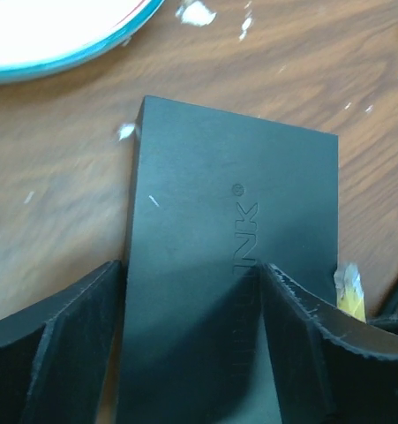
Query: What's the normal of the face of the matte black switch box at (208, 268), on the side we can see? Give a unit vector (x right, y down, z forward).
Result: (0.29, -0.15, -0.95)
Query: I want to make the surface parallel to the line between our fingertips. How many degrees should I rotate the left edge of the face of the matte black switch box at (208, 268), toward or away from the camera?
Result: Turn it 18° away from the camera.
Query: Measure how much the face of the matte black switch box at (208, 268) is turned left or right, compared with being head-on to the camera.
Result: 18° right.
